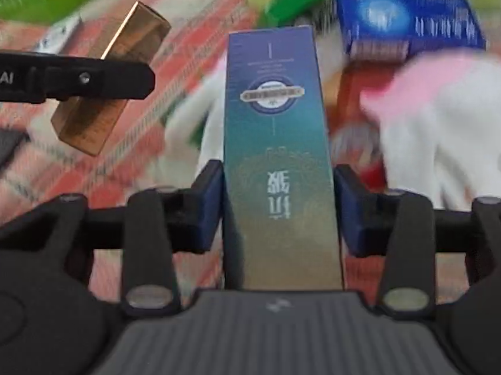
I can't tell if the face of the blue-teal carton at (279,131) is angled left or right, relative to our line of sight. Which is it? Left
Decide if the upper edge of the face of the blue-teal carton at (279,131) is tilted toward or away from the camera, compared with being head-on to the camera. Away
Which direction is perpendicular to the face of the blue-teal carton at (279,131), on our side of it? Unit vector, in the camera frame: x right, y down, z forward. [-0.16, -0.53, -0.83]
